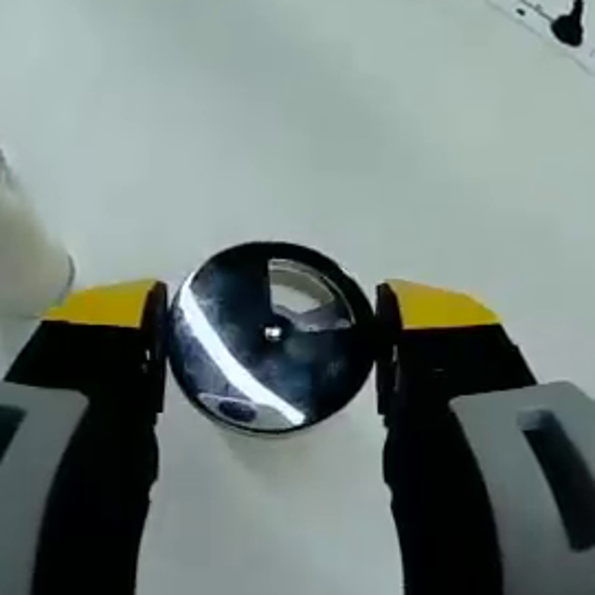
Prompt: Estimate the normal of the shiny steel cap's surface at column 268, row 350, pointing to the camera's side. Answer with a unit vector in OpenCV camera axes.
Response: [0.13, -0.43, -0.89]

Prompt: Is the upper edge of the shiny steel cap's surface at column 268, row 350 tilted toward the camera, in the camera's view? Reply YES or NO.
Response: NO

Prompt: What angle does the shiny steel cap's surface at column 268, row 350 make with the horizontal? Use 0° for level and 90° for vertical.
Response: 10°.

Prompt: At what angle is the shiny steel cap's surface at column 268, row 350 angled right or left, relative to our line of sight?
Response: Right by 5°.

